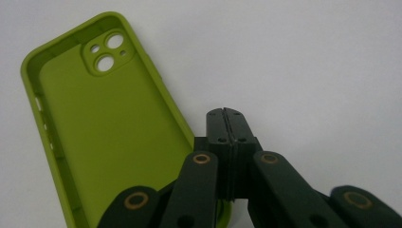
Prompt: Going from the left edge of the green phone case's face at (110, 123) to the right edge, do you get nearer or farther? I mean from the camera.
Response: Nearer

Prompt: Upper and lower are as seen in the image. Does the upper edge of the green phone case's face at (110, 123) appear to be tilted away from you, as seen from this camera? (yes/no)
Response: Yes

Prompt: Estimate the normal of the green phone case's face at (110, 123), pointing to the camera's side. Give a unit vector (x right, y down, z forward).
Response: x=-0.11, y=-0.30, z=-0.95

